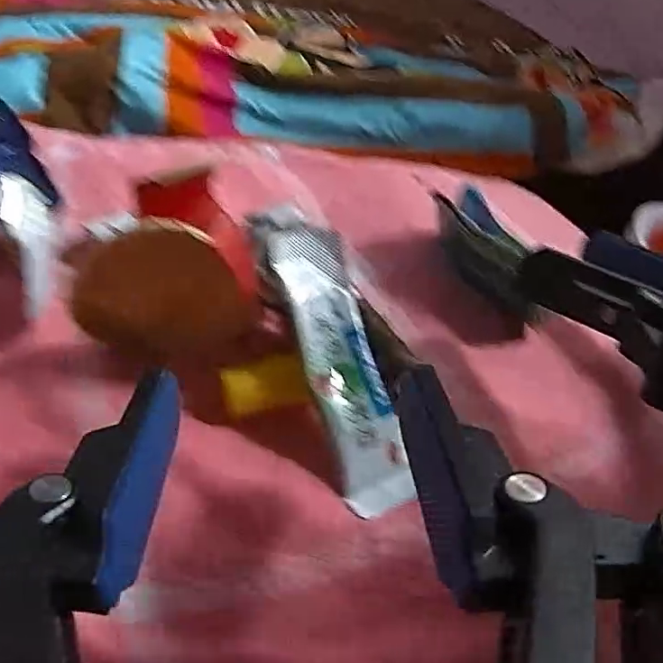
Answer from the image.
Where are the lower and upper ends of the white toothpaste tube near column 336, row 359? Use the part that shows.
column 389, row 512 and column 283, row 205
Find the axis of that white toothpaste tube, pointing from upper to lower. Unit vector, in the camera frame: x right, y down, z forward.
[0.33, 0.93, -0.15]
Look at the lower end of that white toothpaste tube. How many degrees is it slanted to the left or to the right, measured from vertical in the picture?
19° right.
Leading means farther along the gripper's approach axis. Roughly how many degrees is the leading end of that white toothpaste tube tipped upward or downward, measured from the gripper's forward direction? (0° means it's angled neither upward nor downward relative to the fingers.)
55° up.
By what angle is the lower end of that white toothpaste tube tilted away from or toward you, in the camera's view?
6° toward.
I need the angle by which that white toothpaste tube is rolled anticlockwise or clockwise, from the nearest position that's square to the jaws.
22° anticlockwise.
